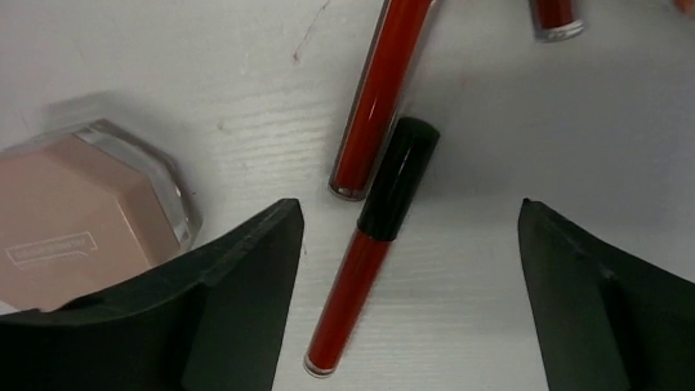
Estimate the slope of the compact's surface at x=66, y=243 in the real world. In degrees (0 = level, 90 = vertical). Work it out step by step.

Normal (right, down, forward): [-0.22, 0.45, -0.86]
Up: [-0.22, 0.45, -0.86]
Result: 0°

